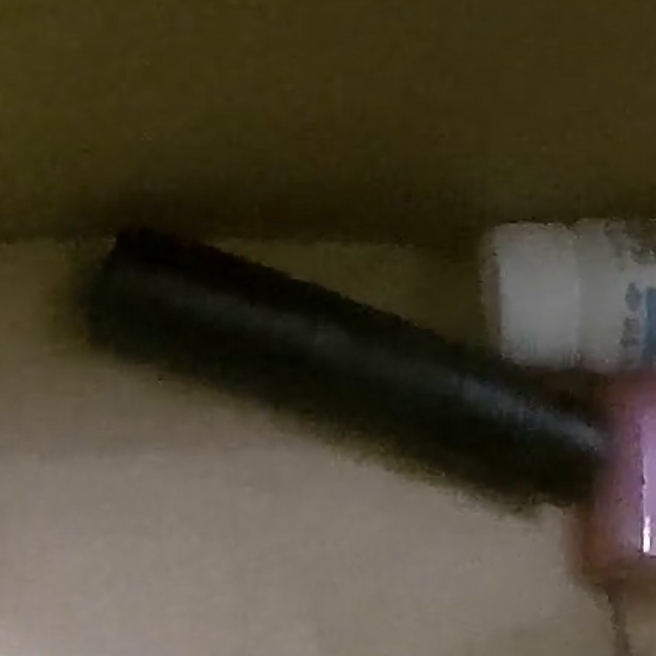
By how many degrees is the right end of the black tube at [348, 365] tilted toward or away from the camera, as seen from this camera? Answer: Away from the camera by 20°.
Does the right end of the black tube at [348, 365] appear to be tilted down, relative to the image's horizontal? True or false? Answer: True.
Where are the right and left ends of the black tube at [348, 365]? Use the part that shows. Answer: [594, 478] and [96, 267]
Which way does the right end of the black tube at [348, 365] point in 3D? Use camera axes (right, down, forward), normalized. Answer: (0.89, 0.36, 0.28)
